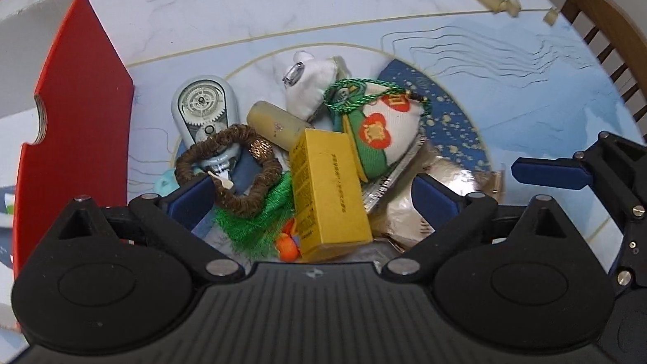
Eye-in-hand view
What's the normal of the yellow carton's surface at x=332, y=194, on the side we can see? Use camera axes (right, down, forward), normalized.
[0.35, -0.41, -0.84]
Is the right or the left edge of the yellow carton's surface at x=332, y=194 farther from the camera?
Right.
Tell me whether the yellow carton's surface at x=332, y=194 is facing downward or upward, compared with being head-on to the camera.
Up.
